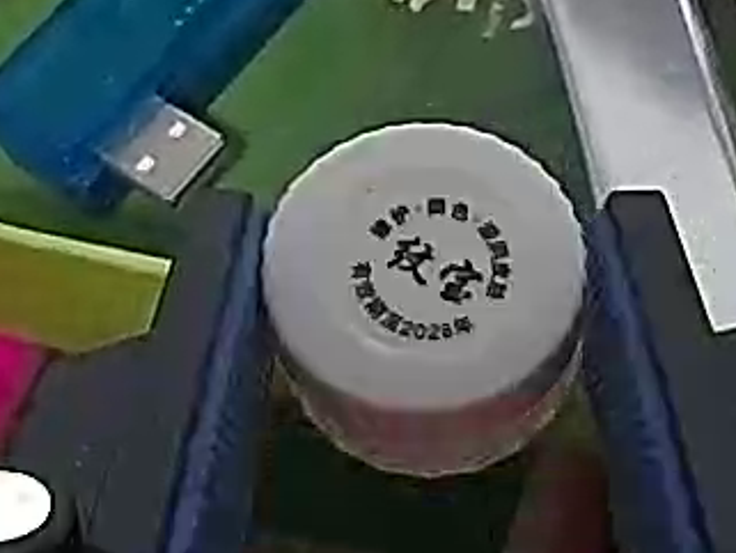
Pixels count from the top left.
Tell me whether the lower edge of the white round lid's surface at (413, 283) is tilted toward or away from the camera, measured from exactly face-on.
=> Toward
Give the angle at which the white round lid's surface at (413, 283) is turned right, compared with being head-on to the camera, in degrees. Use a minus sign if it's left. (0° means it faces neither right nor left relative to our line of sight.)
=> -5
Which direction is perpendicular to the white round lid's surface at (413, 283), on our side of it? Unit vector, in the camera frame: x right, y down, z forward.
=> [-0.11, -0.26, -0.96]
